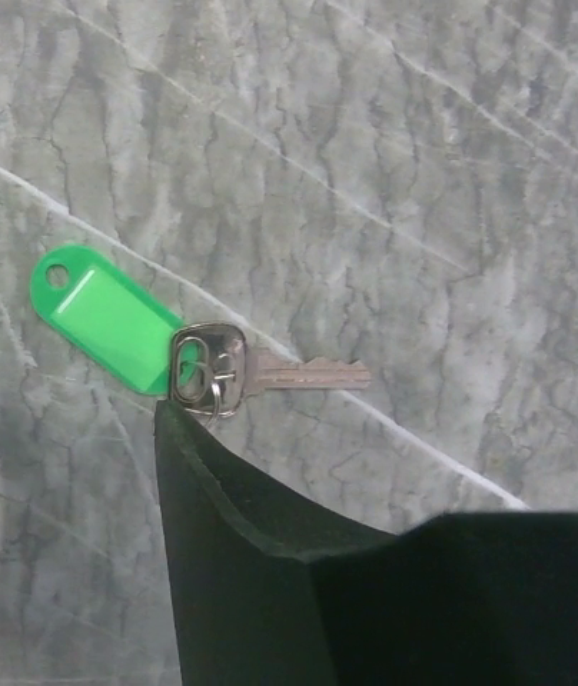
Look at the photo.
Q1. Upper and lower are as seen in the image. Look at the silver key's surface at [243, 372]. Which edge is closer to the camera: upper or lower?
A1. Upper

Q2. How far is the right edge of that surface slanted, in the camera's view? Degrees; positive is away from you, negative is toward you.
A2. 14

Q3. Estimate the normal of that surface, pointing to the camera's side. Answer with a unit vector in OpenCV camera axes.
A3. x=0.30, y=0.21, z=-0.93

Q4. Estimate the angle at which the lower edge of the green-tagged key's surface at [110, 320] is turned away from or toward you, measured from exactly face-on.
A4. Away by 8°

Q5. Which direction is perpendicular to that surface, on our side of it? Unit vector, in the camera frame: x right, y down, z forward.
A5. x=0.29, y=0.17, z=-0.94

